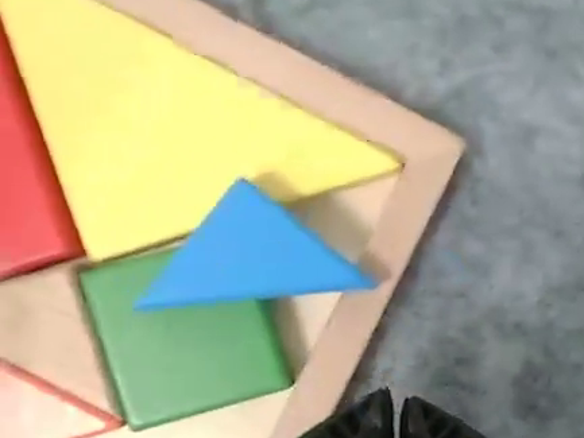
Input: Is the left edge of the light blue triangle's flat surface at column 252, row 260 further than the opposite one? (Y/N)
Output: Y
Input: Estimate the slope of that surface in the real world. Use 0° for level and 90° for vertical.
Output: 4°
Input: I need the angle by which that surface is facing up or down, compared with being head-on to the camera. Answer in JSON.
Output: {"direction": "up", "degrees": 5}
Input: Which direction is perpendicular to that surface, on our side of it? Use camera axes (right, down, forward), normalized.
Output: [-0.13, -0.15, -0.98]
